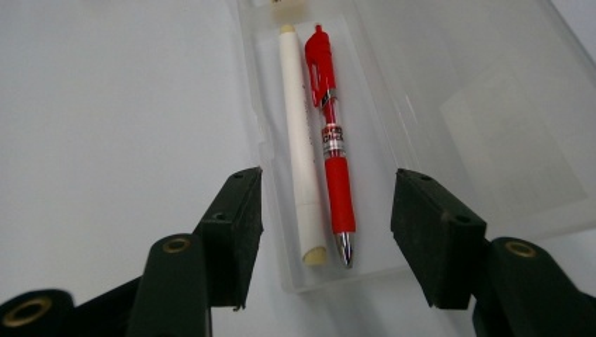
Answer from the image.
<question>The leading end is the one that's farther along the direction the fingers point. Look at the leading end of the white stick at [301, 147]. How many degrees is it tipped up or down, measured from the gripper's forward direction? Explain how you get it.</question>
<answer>Ends: upper [285, 25]; lower [316, 263]
Axis, lower to upper (right, down, forward): [-0.11, -0.93, 0.36]
Fingers: [-0.01, -0.29, 0.96]
Result: Up by 52°</answer>
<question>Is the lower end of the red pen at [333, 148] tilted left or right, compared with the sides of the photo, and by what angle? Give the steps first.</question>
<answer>Ends: lower [349, 267]; upper [315, 25]
Result: Right by 8°</answer>
